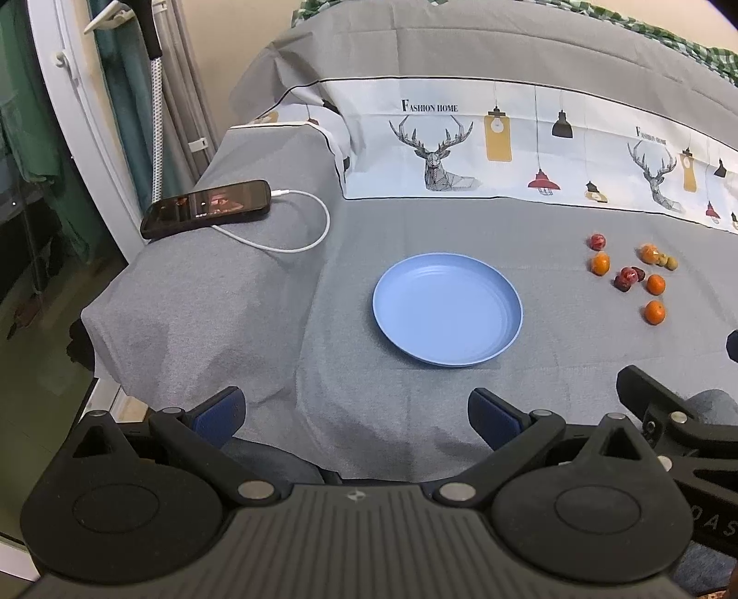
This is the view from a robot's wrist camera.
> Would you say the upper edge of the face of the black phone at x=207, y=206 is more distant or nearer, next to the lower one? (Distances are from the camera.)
more distant
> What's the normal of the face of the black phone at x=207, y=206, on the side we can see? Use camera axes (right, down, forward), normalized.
[0.06, -0.66, -0.75]
